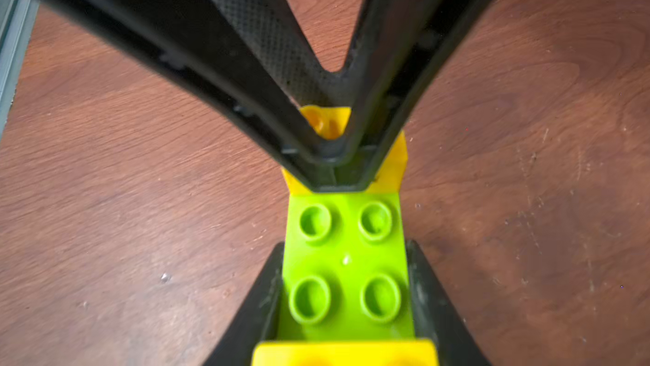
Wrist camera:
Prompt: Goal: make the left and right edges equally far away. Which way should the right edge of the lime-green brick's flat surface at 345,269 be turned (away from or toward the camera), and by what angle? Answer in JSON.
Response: {"turn": "away", "degrees": 1}

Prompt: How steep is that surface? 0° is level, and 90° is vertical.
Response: 7 deg.

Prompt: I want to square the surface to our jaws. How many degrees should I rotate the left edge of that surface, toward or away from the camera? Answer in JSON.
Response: {"turn": "none", "degrees": 0}

